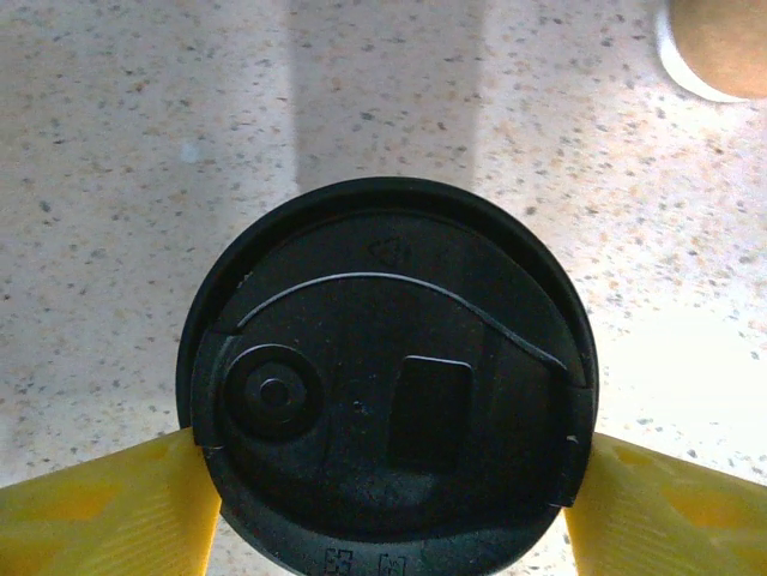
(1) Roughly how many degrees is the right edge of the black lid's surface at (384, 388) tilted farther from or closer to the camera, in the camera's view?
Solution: 1 deg closer to the camera
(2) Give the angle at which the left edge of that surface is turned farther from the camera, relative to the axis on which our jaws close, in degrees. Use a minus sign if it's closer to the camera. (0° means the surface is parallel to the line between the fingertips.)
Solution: 0
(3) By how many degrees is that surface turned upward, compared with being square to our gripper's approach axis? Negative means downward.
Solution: 27
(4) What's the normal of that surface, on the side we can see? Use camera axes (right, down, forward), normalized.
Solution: (-0.02, 0.00, -1.00)
